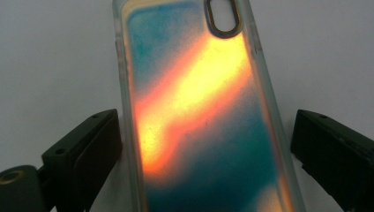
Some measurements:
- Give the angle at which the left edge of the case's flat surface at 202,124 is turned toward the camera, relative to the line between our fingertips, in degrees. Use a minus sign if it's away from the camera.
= -2
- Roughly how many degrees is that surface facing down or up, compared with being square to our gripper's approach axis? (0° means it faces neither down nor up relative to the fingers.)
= up by 27°
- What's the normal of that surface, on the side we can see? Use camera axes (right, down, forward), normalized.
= x=-0.03, y=-0.17, z=-0.98
